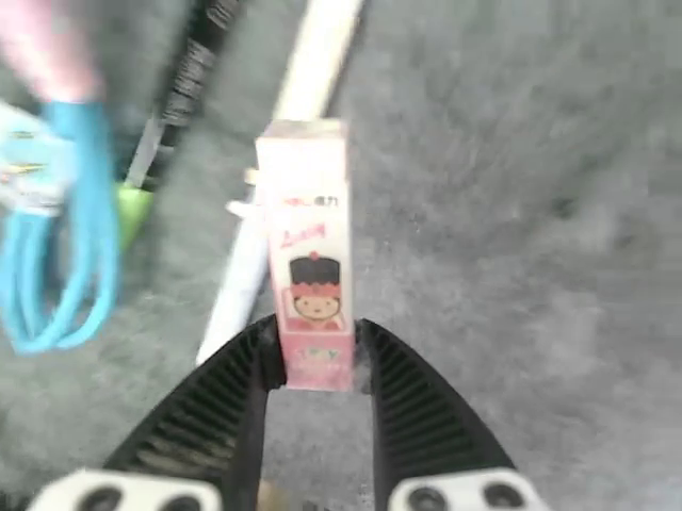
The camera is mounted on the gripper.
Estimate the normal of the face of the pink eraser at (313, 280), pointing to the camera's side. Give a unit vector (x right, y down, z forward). (-0.04, 0.56, -0.83)
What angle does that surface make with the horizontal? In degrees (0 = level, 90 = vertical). 9 degrees.
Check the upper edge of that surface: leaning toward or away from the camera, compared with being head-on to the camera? Toward.
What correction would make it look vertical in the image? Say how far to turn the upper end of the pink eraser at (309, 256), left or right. Turn it 5 degrees right.
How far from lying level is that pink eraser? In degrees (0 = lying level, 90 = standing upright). 9 degrees.
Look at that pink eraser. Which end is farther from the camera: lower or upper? Lower.
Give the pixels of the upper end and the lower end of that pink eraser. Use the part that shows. (297, 119) and (320, 393)
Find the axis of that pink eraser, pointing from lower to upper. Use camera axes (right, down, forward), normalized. (-0.03, -0.83, -0.56)
